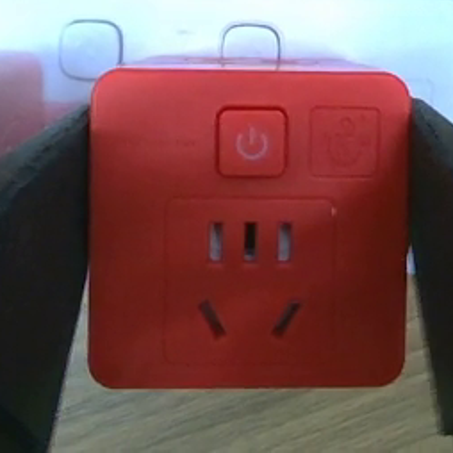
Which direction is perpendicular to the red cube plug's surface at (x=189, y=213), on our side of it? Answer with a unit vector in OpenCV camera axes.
x=-0.02, y=0.24, z=-0.97

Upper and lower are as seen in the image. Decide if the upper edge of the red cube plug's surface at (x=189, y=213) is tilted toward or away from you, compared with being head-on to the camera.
toward

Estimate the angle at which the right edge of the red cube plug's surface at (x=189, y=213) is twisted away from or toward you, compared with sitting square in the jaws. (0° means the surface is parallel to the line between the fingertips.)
3 degrees away

